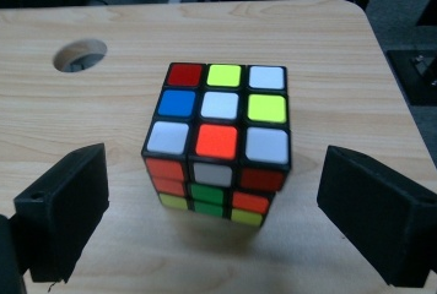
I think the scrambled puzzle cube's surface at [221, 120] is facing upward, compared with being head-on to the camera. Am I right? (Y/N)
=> Y
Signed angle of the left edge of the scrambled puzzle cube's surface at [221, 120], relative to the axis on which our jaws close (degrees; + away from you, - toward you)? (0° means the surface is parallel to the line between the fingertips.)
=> 6
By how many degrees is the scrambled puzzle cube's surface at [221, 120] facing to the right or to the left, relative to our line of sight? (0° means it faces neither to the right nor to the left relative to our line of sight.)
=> 1 degree to the right.
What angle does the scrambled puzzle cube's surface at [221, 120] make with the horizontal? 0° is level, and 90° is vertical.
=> 1 degree.
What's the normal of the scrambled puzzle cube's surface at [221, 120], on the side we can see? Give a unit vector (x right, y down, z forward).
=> x=0.01, y=-0.56, z=-0.83
